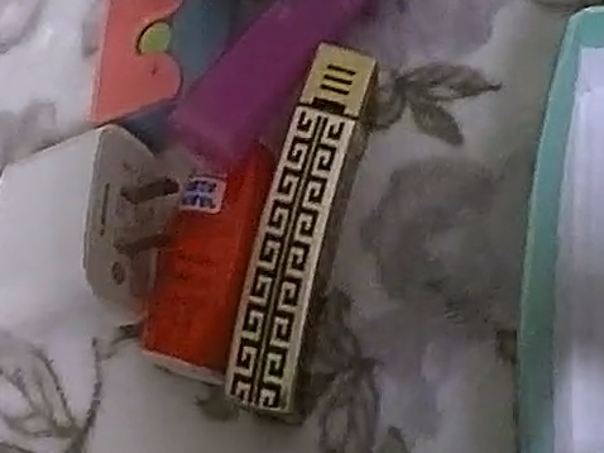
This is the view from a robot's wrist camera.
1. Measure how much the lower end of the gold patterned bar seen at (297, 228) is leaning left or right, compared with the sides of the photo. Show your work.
Ends: lower (259, 411); upper (353, 50)
Result: 15 deg left
